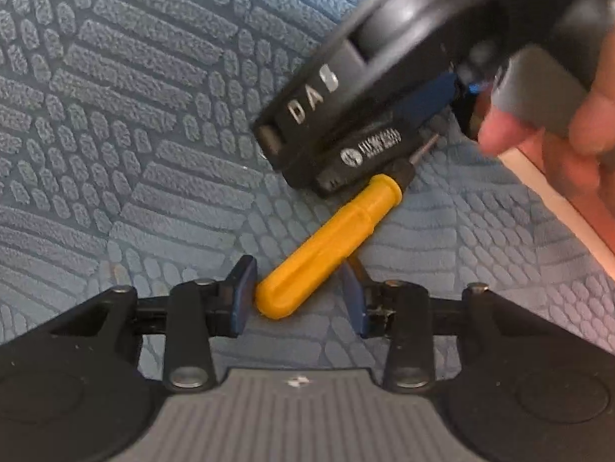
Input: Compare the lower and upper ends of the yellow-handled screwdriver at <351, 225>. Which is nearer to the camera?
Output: lower
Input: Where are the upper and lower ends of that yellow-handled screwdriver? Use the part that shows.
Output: <437, 134> and <260, 312>
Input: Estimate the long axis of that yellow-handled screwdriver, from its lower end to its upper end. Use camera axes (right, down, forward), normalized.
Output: (0.65, -0.59, 0.47)
